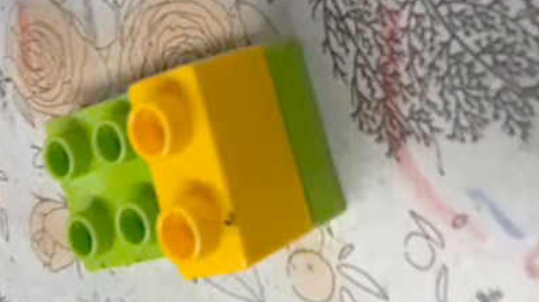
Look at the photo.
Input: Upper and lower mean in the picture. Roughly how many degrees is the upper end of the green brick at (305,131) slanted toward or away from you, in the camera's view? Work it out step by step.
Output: Ends: upper (279,41); lower (331,221)
Axis, lower to upper (right, down, forward): x=-0.29, y=-0.95, z=-0.08
Result: toward by 4 degrees
